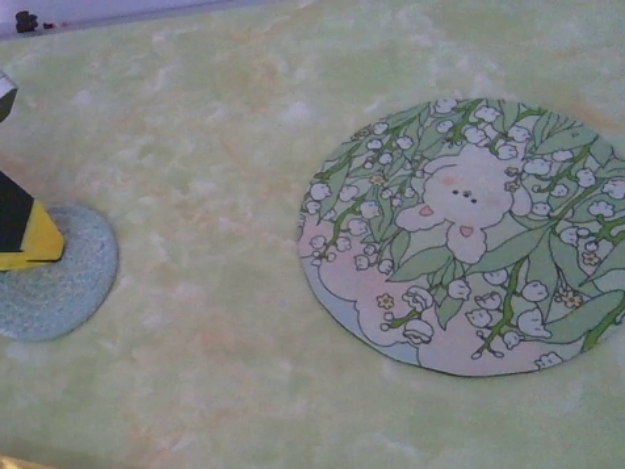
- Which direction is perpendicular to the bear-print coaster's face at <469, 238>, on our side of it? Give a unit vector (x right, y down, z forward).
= [-0.10, -0.53, -0.84]
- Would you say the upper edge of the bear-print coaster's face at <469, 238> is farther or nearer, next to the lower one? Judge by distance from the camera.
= farther
